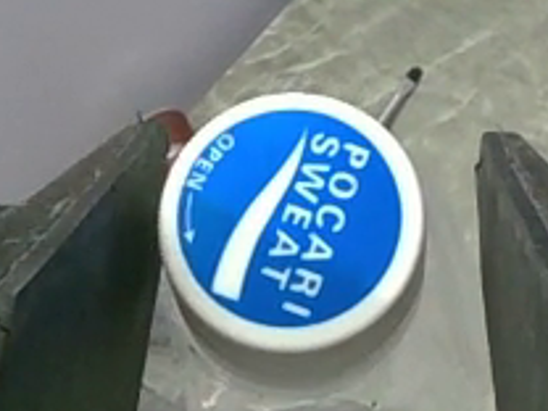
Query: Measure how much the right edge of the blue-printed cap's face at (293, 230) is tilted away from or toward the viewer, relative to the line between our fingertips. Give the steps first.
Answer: Normal (right, down, forward): (-0.08, -0.20, -0.98)
Line between the fingertips: (1.00, 0.01, -0.08)
Result: 0 deg
